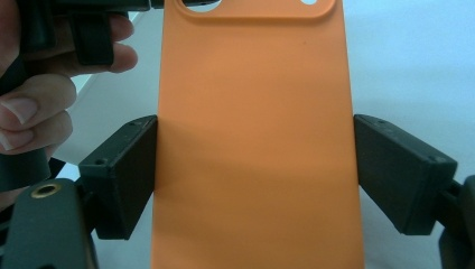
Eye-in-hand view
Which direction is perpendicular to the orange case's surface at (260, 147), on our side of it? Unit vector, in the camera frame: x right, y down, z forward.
x=0.03, y=-0.09, z=-1.00

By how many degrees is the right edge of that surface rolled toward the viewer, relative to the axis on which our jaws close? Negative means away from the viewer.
-1

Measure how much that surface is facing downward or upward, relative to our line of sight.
up by 2 degrees

